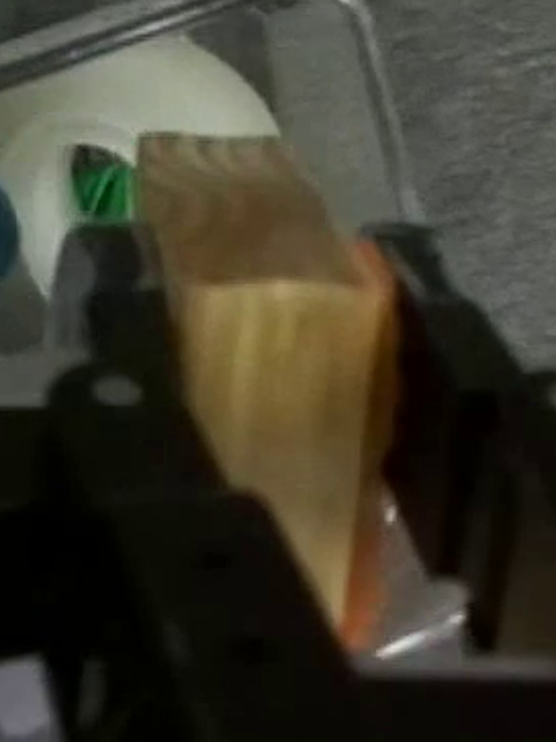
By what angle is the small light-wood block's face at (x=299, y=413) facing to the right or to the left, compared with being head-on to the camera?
18° right
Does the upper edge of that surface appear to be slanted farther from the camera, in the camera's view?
No
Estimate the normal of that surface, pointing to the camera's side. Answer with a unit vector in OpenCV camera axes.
[0.26, 0.42, -0.87]
